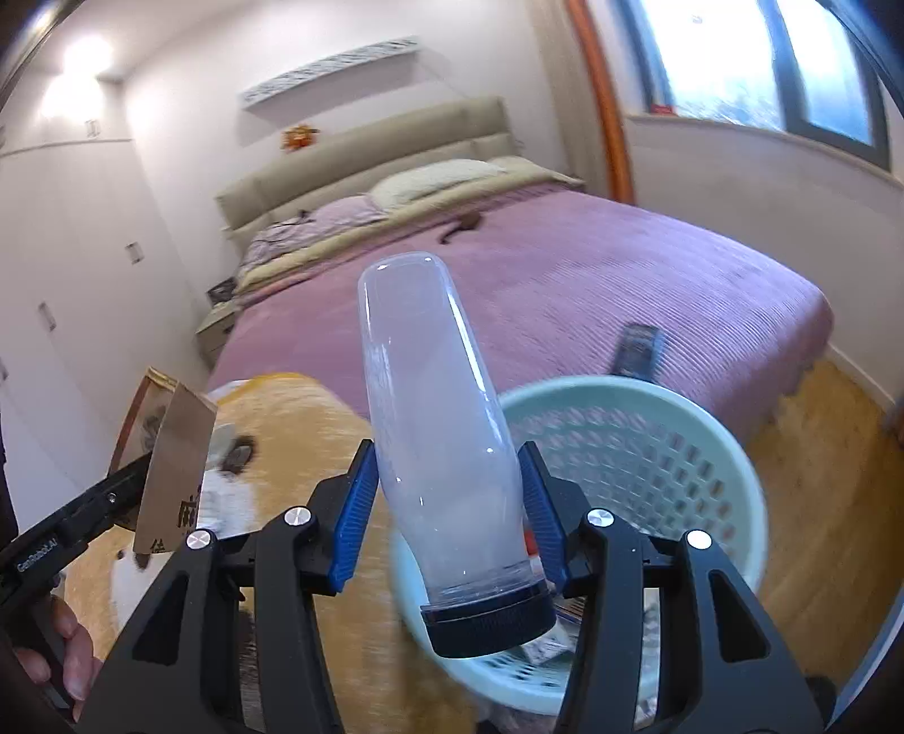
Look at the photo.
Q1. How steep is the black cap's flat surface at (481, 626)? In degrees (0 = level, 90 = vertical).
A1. 32 deg.

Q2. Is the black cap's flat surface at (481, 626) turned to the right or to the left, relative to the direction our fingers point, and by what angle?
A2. Left by 12 deg.

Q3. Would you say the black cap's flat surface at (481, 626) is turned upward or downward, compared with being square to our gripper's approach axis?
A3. Up.

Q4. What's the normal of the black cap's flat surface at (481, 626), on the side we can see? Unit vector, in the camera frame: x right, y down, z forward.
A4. (-0.17, -0.33, -0.93)

